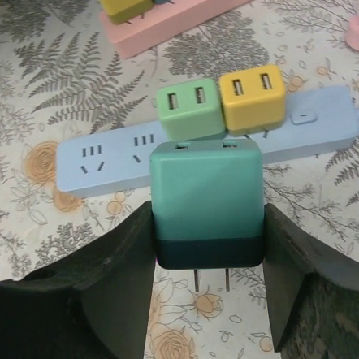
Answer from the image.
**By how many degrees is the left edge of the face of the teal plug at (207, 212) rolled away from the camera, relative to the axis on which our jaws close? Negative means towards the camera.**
0

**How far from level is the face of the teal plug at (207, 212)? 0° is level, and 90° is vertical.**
35 deg

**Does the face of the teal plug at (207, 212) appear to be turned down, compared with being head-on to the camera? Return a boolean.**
true

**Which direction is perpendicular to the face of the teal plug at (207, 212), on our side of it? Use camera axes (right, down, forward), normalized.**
(-0.10, 0.28, -0.95)

